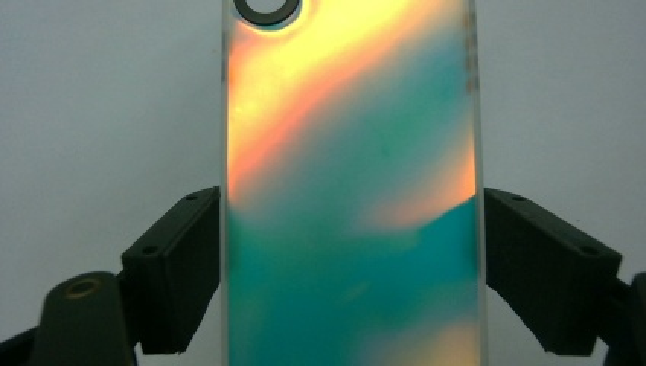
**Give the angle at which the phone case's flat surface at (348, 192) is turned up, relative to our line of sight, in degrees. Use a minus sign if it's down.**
2

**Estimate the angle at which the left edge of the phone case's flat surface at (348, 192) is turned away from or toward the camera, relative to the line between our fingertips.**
toward by 1 degree

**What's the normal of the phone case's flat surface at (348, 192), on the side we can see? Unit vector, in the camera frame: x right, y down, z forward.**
x=0.01, y=-0.07, z=-1.00

